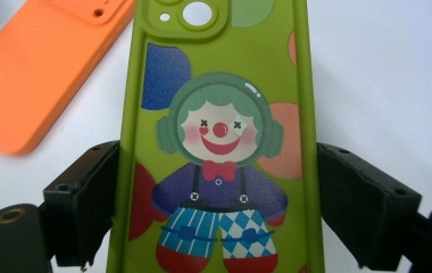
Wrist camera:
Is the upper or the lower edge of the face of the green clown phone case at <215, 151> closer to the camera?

The lower edge.

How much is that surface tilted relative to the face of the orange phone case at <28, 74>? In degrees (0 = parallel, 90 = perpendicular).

4 degrees.

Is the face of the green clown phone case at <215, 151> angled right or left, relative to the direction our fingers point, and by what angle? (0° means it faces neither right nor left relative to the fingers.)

1 degree left.

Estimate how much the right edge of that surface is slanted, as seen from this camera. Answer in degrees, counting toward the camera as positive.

-5

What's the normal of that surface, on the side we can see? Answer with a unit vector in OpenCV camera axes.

(0.09, -0.22, -0.97)

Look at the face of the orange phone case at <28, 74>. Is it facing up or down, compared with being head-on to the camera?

Up.

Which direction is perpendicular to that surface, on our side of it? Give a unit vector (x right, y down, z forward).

(0.03, -0.25, -0.97)

